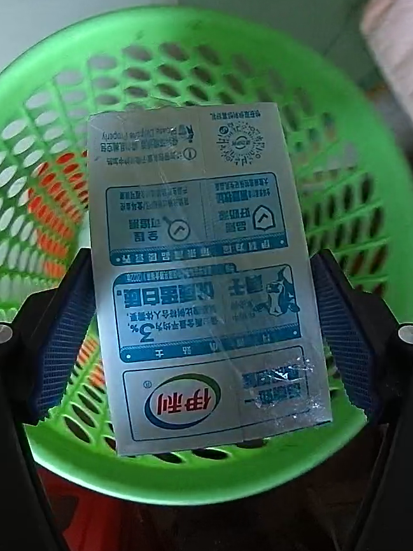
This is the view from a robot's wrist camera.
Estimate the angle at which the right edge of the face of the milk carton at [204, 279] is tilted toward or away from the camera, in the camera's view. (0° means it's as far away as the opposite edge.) 5 degrees away from the camera
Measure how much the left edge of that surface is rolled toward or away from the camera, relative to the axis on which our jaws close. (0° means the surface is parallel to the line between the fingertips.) 4 degrees toward the camera
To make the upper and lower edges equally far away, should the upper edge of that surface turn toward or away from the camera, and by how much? Turn it 4 degrees toward the camera
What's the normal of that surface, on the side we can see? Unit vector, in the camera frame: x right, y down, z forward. (0.09, -0.08, -0.99)
